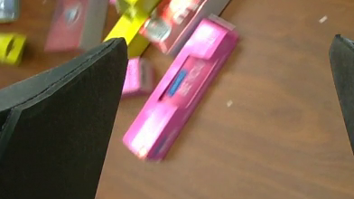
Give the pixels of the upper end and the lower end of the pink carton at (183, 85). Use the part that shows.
(224, 20) and (139, 157)
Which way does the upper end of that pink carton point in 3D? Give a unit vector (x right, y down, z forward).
x=0.53, y=-0.84, z=-0.11
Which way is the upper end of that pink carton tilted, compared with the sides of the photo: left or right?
right
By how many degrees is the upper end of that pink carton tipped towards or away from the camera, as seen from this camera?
towards by 4 degrees
